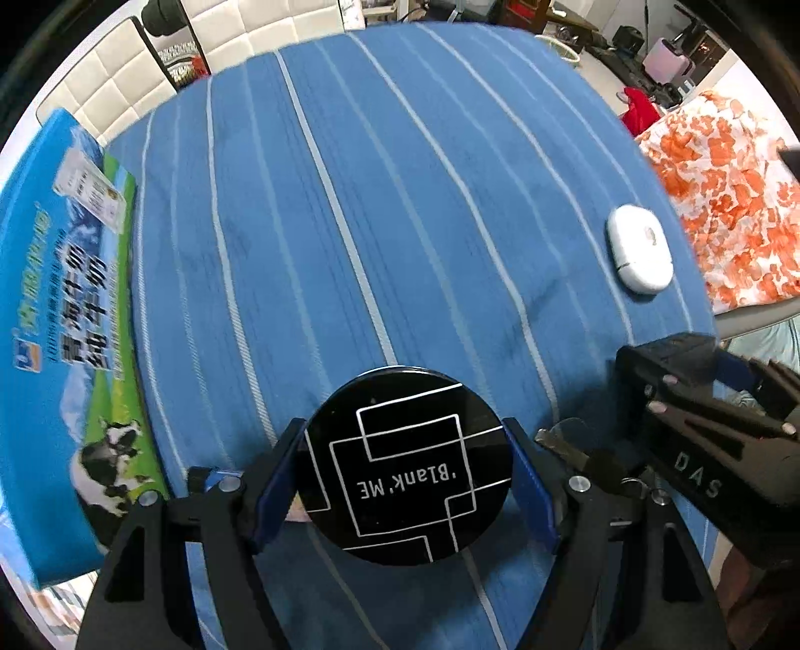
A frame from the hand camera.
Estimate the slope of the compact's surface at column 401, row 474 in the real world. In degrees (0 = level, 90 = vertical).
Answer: 2°.
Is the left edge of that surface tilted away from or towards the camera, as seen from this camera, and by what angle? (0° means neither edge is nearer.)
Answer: Towards by 2°.
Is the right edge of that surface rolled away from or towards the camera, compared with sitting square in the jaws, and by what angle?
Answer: Away by 1°.
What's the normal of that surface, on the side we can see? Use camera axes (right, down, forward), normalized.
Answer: x=0.03, y=-0.14, z=-0.99
